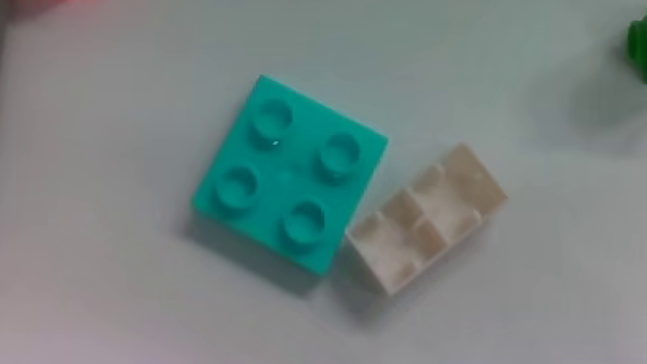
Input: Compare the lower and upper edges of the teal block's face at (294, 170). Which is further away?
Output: The upper edge.
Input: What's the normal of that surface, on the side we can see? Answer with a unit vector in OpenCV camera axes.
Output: (0.01, -0.16, -0.99)
